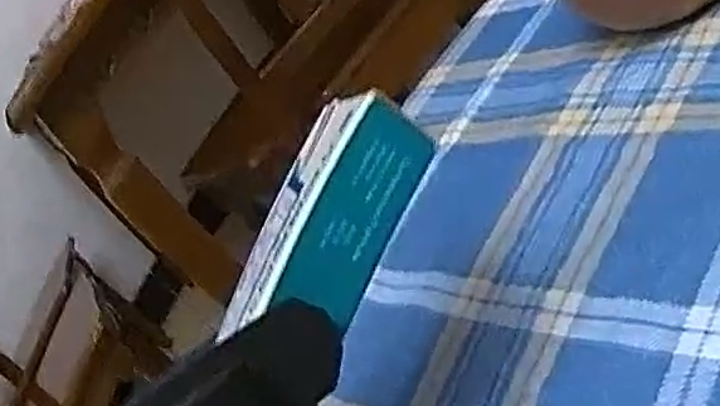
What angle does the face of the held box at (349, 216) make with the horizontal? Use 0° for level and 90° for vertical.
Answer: 72°
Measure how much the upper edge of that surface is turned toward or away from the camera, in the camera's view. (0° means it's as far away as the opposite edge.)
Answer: 0°
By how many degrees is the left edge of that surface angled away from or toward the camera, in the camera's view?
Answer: 7° toward the camera
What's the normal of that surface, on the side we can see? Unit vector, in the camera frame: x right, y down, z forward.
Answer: x=0.13, y=-0.02, z=-0.99
